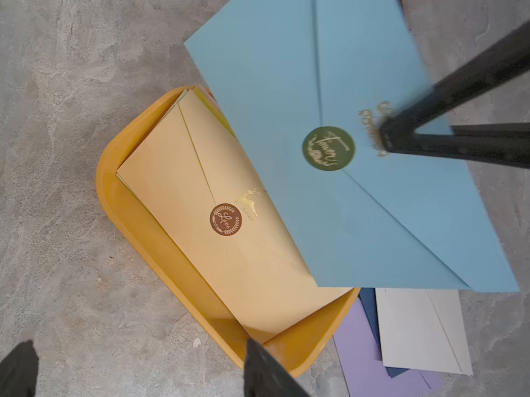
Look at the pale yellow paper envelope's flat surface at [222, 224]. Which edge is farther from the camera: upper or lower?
Lower.

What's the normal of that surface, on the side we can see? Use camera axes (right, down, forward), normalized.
[0.05, 0.23, -0.97]

